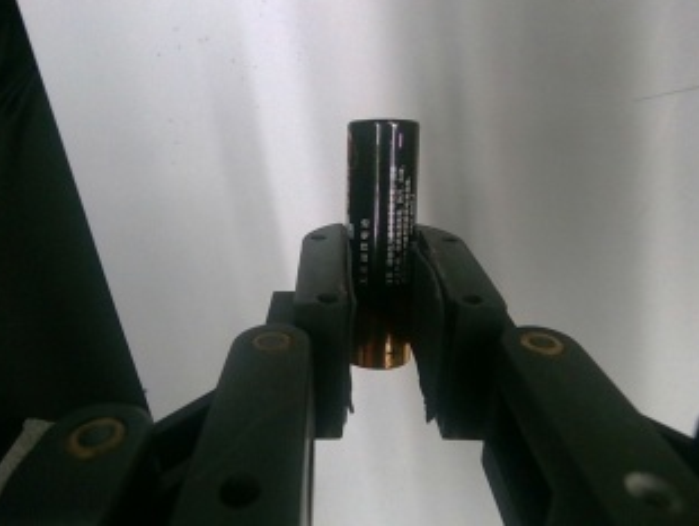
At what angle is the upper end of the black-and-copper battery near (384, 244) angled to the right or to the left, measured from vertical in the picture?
0 deg.

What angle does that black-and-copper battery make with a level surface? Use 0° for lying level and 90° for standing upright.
6 deg.

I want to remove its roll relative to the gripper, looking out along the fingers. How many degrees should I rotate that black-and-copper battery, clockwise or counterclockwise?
Turn it 1 deg CW.

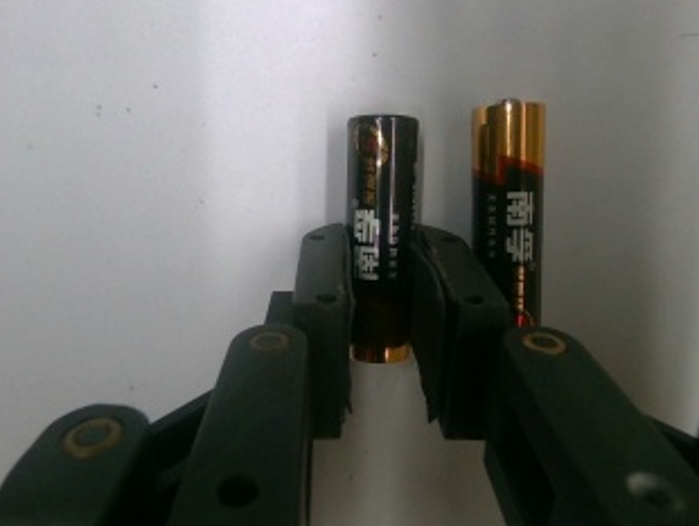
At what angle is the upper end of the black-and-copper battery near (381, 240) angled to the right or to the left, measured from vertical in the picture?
1 deg right.

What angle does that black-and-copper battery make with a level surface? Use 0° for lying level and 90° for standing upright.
6 deg.

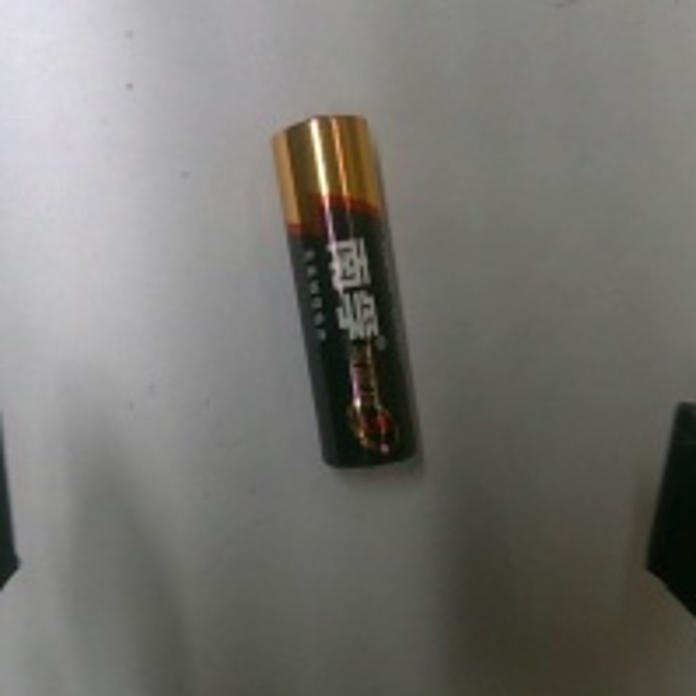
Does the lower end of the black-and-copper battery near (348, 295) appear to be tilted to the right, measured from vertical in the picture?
Yep.

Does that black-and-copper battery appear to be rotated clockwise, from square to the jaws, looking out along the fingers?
Nope.

